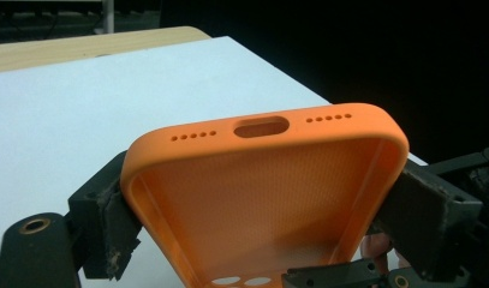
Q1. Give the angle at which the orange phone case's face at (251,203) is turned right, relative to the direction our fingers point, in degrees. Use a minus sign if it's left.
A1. 5

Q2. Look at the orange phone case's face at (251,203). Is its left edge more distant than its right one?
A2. no

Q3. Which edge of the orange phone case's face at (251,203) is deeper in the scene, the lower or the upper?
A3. lower

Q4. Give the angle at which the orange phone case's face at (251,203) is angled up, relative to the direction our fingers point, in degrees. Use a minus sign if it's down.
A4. -23

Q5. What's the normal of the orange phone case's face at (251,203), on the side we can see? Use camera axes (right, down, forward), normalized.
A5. (0.11, 0.66, -0.75)

